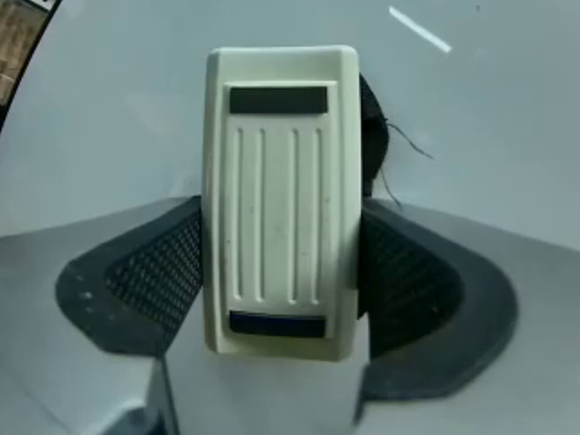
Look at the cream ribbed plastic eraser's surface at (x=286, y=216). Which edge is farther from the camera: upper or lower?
lower
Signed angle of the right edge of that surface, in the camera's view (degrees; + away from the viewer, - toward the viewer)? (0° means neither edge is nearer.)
-2
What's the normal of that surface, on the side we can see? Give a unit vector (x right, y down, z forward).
[-0.03, 0.31, -0.95]
